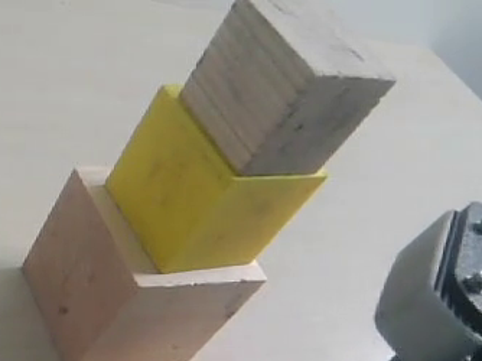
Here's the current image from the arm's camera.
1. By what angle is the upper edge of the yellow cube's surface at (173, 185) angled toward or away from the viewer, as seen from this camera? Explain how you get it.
Normal (right, down, forward): (-0.66, 0.01, -0.75)
Result: Toward the viewer by 1°.
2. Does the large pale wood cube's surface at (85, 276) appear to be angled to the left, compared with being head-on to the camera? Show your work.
Normal (right, down, forward): (-0.70, -0.04, -0.71)
Result: Yep.
